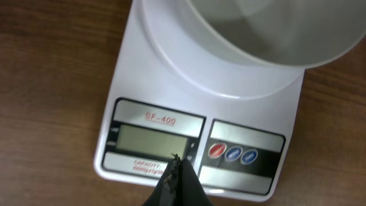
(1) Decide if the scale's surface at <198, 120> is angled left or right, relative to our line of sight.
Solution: right
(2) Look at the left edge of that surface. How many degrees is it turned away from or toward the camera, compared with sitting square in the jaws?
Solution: toward by 10°
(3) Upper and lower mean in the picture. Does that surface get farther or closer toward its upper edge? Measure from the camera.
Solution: closer
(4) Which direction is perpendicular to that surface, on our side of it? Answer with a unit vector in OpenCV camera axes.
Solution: (0.17, 0.08, -0.98)
